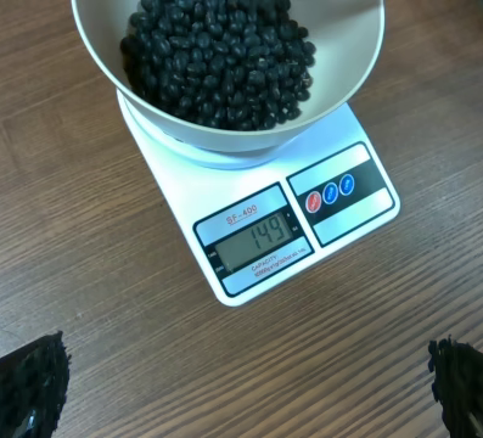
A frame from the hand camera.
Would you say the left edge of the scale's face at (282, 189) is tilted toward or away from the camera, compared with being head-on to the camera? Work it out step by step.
Normal (right, down, forward): x=0.14, y=-0.13, z=-0.98
Result: toward the camera
